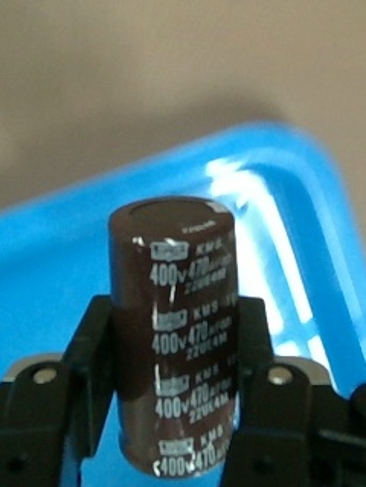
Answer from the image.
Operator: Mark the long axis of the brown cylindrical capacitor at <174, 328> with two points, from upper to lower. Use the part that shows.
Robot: <169, 197> and <181, 476>
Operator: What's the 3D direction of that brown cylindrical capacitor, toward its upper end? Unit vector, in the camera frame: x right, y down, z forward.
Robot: [-0.04, -0.94, -0.34]
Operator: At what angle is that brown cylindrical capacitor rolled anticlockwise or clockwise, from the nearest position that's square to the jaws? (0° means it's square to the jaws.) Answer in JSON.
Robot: {"direction": "none", "degrees": 0}
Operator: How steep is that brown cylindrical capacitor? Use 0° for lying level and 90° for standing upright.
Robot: 4°
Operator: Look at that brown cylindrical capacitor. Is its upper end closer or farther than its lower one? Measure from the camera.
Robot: Closer
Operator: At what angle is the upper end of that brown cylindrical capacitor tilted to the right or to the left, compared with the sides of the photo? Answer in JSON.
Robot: {"direction": "left", "degrees": 2}
